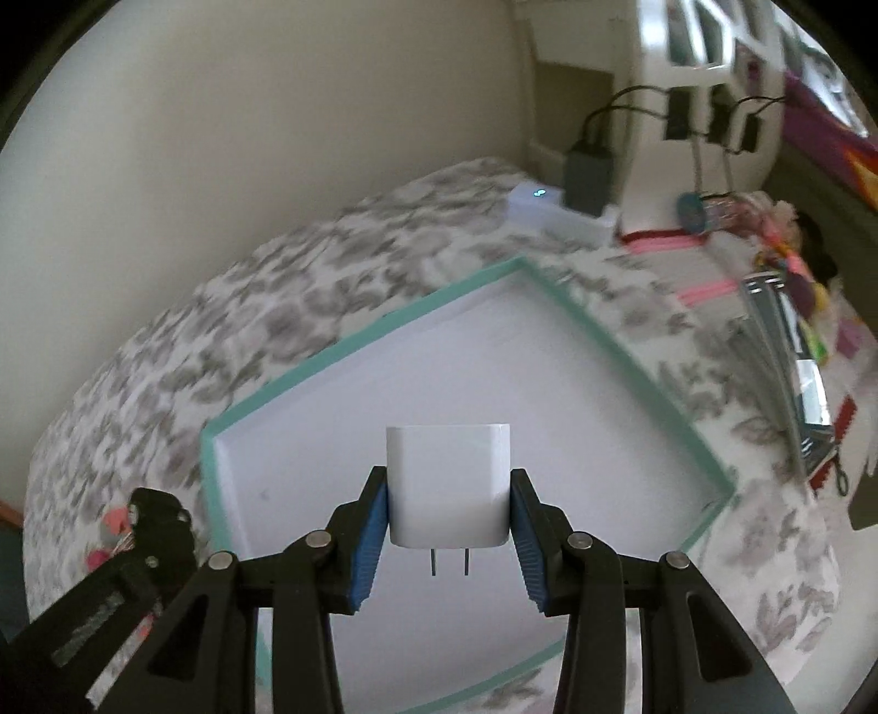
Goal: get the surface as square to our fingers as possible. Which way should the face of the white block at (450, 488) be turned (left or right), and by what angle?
turn it 2° left
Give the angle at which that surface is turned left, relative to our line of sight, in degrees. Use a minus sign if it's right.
-3
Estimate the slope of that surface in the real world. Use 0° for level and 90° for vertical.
26°
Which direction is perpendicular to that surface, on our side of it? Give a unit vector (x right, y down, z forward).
[0.02, -0.21, -0.98]
